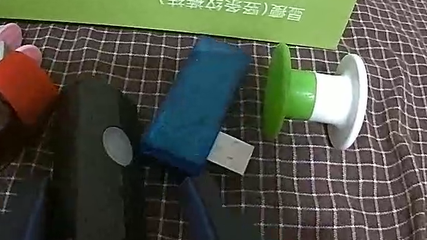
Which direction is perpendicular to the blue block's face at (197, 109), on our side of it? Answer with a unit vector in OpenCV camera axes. x=0.13, y=-0.54, z=-0.83
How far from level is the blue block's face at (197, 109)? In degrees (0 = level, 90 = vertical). 1 degree
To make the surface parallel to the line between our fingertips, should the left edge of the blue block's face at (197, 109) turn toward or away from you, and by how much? Turn it 4 degrees toward me
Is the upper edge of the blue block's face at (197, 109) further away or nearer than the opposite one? Further away
